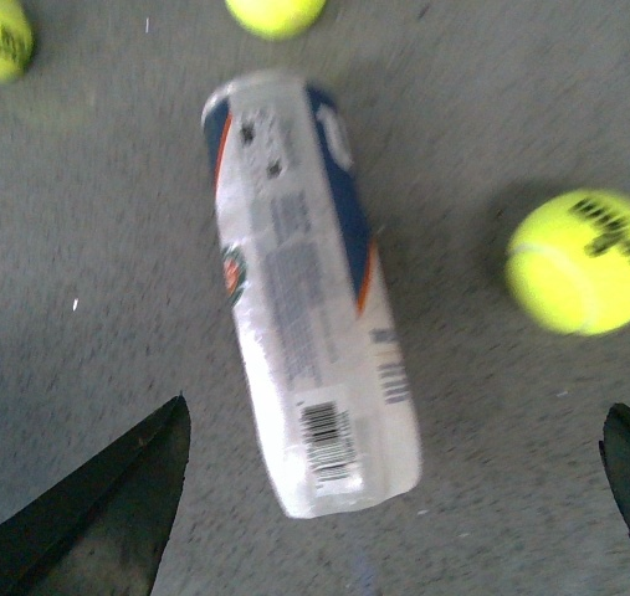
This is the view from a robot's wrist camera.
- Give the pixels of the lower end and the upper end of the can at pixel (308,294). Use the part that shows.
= (354,510) and (261,72)
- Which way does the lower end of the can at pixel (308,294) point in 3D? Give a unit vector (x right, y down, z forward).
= (0.20, 0.95, -0.22)
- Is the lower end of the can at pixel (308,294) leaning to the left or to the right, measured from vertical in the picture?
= right
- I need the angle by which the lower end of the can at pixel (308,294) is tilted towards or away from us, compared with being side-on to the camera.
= 16 degrees towards
